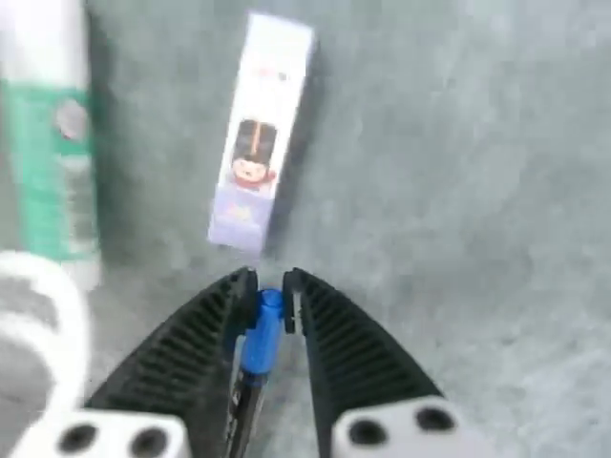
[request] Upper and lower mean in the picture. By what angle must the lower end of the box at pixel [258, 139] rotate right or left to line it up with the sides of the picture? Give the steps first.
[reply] Ends: lower [233, 248]; upper [285, 19]
Result: Turn it right by 13°.
